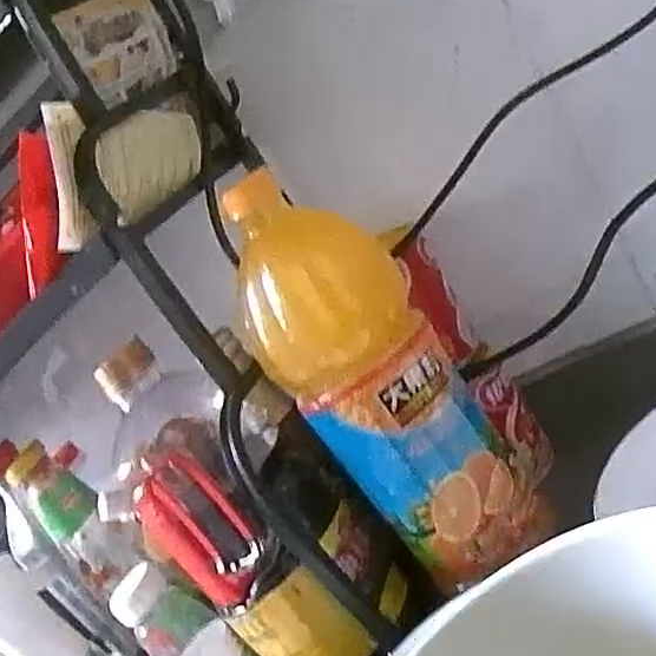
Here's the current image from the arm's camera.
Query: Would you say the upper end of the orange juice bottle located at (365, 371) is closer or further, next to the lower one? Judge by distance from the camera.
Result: Closer
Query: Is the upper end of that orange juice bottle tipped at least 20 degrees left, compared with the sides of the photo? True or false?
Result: True
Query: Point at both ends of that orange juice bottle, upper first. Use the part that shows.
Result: (242, 177) and (501, 564)
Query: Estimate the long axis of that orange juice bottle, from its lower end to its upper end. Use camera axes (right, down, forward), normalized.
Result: [-0.57, -0.81, -0.11]
